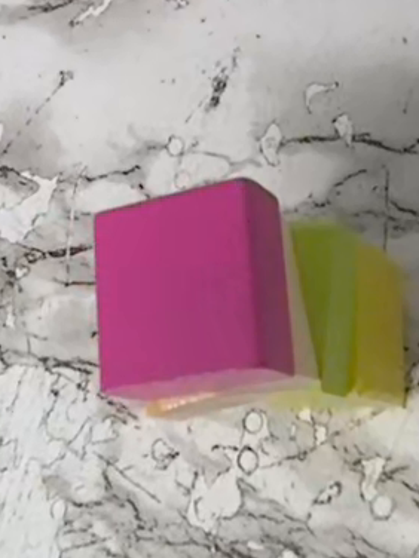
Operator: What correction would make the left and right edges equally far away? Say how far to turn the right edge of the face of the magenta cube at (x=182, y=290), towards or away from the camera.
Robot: turn it 29° away from the camera
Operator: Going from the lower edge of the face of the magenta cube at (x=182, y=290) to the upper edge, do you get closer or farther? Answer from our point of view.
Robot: farther
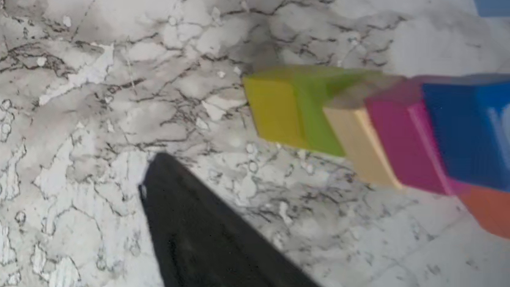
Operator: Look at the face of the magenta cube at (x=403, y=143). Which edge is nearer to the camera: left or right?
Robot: the right edge
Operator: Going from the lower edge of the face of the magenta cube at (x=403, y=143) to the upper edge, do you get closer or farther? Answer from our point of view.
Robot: closer
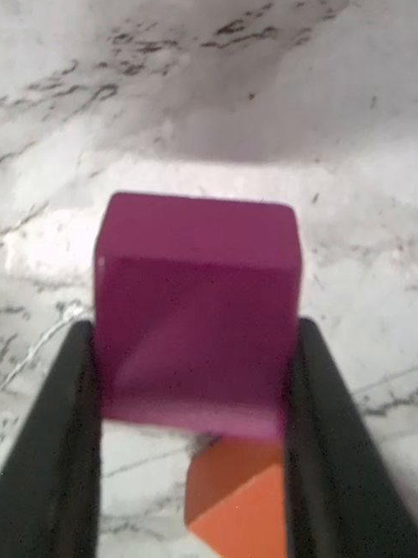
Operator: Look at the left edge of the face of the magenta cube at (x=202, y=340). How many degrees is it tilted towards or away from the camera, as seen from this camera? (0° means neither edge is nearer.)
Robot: 4° away from the camera
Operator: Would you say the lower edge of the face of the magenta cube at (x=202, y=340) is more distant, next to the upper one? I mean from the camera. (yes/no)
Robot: yes
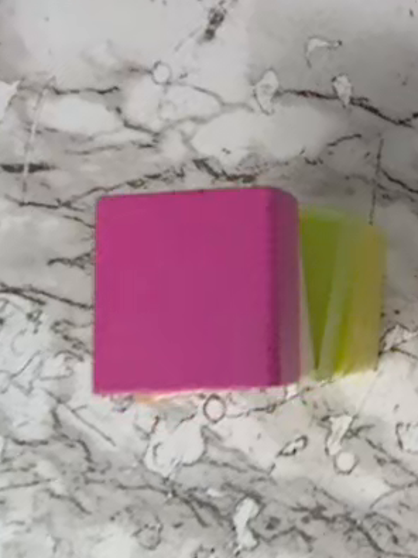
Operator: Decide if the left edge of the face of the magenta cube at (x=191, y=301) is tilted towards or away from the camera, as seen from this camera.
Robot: away from the camera
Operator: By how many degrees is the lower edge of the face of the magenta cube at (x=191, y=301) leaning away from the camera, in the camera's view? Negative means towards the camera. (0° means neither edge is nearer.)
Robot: -4
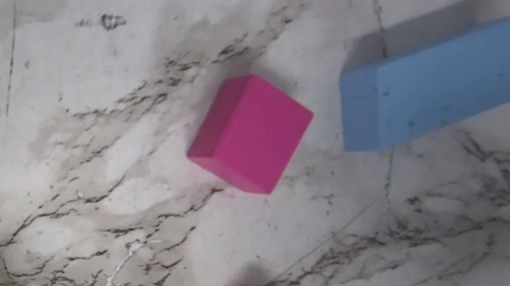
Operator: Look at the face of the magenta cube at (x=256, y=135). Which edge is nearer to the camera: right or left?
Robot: the left edge
